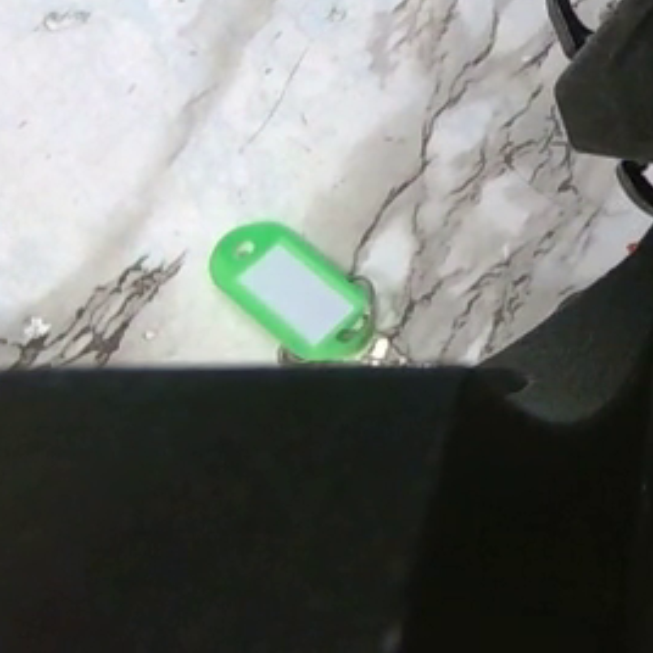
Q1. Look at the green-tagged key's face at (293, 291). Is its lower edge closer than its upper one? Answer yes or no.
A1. Yes.

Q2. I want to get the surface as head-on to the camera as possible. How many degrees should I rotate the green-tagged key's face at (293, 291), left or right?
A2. Turn it right by 16°.

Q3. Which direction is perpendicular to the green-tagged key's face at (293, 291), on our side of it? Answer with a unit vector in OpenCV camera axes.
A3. [-0.23, -0.34, -0.91]

